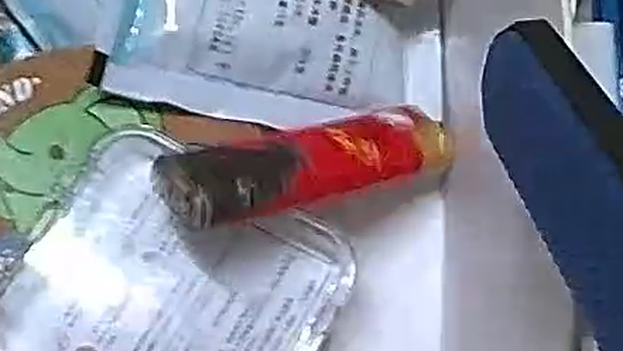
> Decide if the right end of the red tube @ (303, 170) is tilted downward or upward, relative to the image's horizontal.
Upward.
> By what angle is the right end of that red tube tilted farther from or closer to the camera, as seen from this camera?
Farther from the camera by 38°.
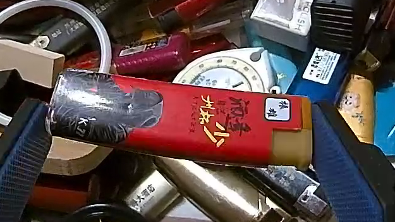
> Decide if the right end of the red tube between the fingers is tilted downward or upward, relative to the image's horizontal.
Downward.
